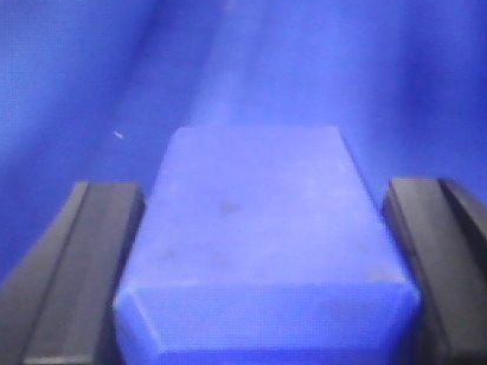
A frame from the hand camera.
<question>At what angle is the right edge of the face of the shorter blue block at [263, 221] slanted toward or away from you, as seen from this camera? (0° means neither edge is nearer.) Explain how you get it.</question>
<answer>Normal (right, down, forward): [0.00, -0.82, -0.57]
Result: 2 degrees away from me</answer>
